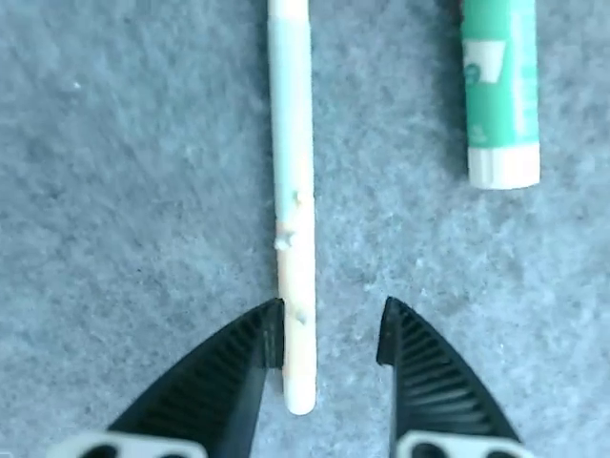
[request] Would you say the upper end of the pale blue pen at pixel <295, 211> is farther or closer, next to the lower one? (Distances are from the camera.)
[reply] closer
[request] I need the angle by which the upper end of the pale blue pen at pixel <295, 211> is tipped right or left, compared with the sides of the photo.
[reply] left by 2°
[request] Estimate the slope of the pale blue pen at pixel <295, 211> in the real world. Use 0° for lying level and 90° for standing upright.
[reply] 0°
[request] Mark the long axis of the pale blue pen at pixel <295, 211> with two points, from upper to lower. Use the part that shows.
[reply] <287, 0> and <303, 414>
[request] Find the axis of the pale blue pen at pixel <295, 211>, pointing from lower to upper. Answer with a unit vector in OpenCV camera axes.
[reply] [-0.03, -0.96, -0.27]
